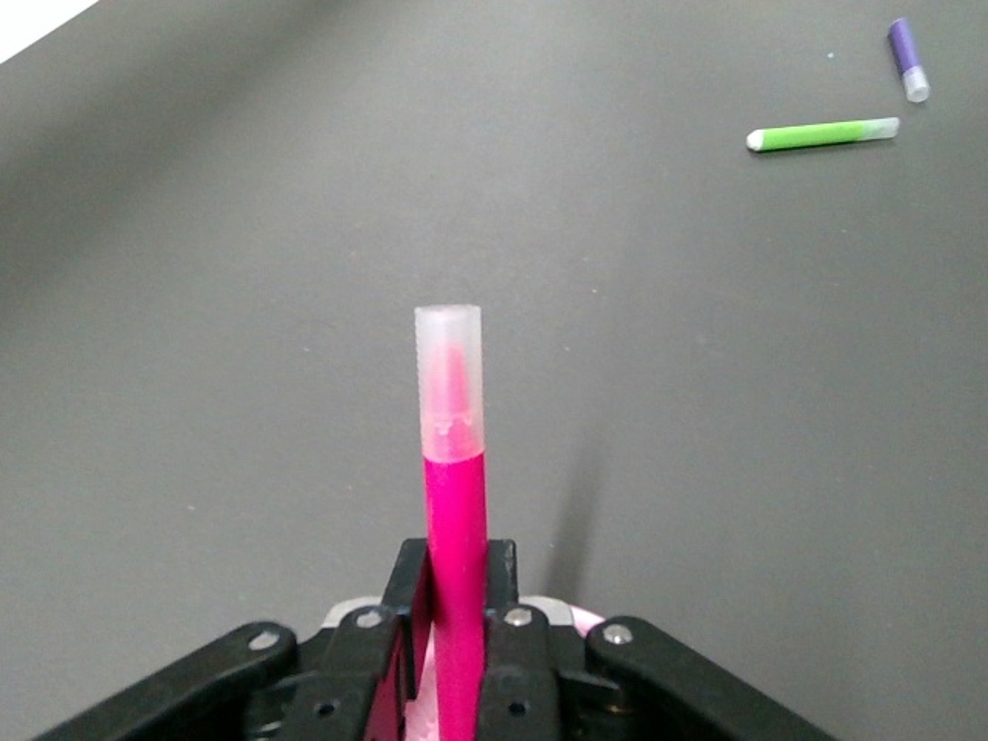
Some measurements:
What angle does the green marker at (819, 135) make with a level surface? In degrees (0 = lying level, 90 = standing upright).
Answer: 0 deg
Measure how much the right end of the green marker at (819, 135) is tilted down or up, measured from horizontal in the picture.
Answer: 6 deg up
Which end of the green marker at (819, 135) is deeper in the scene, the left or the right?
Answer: Right
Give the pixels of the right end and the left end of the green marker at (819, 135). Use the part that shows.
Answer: (898, 126) and (747, 142)
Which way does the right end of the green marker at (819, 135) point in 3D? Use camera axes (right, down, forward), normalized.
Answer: [0.97, -0.16, 0.16]
